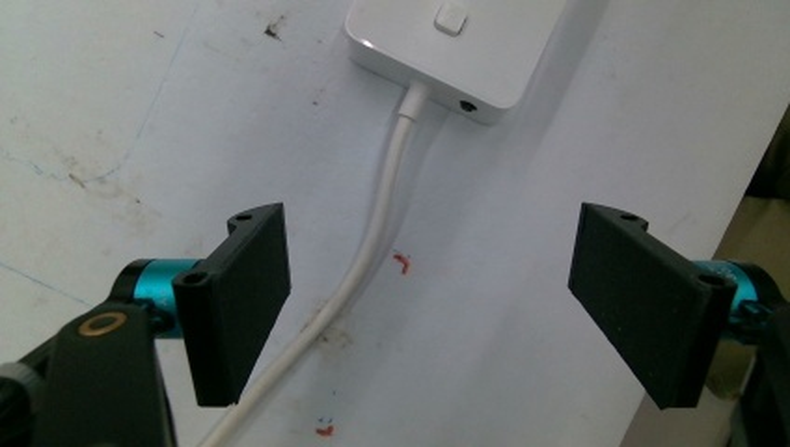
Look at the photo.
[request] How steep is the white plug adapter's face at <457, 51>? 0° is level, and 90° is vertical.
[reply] 1 degree
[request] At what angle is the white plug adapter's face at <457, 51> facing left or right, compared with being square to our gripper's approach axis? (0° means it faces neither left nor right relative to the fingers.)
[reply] right by 1 degree
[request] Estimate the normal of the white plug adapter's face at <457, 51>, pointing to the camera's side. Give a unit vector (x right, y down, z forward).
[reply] [0.02, 0.01, -1.00]
